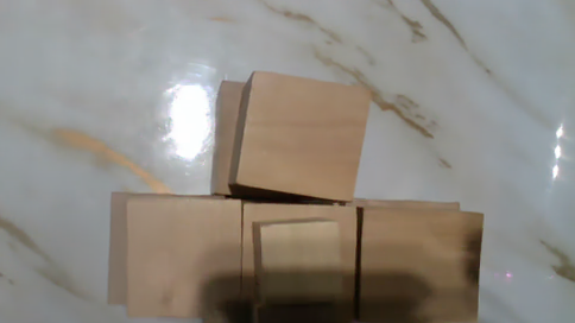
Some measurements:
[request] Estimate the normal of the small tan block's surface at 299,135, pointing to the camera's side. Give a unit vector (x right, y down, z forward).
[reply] [0.19, -0.04, -0.98]
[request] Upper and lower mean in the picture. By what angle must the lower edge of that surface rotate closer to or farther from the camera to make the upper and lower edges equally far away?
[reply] Turn it 5° farther from the camera
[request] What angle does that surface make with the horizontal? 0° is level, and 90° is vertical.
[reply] 2°
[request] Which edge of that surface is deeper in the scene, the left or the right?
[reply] Right
